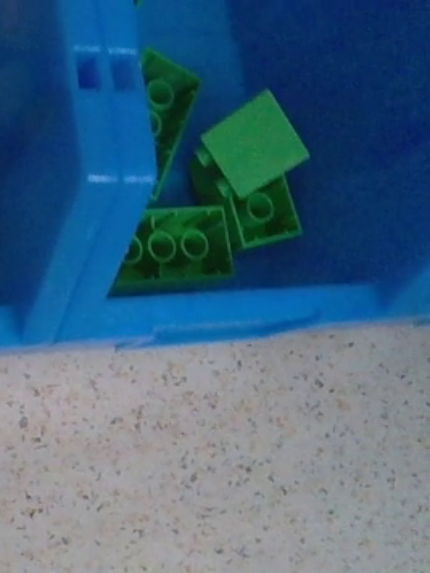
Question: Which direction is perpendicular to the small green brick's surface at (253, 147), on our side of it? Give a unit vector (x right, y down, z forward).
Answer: [0.17, 0.07, -0.98]

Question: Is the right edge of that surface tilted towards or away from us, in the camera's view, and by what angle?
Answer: 12° away

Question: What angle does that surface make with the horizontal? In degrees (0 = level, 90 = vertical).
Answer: 32°

